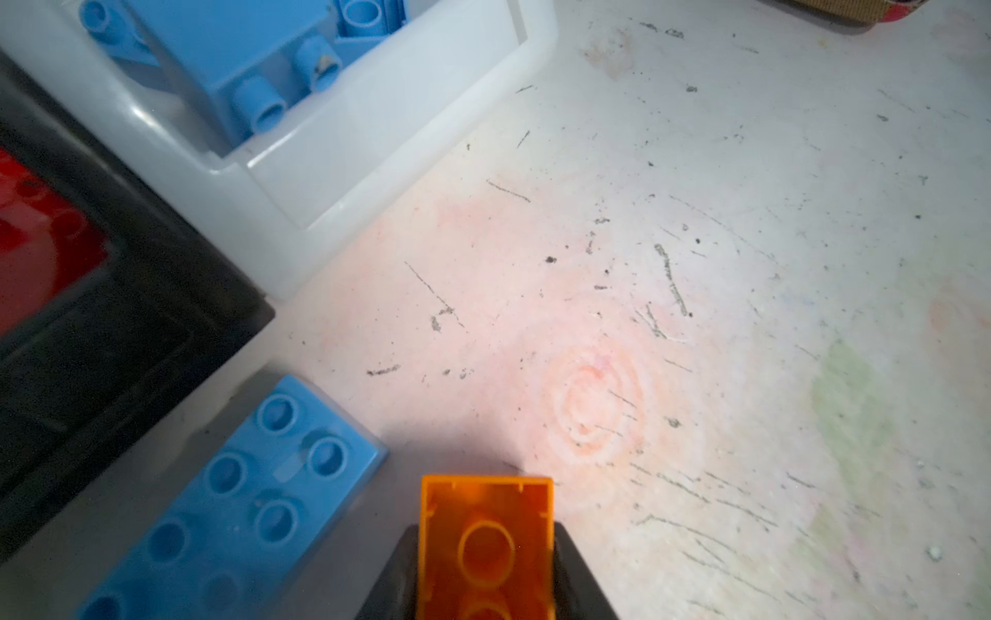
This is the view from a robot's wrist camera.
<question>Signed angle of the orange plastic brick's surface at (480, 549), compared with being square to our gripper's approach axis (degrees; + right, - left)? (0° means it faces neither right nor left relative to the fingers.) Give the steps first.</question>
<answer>Normal (right, down, forward): (0.11, -0.33, -0.94)
Fingers: (-0.03, -0.40, 0.92)
Result: 7</answer>
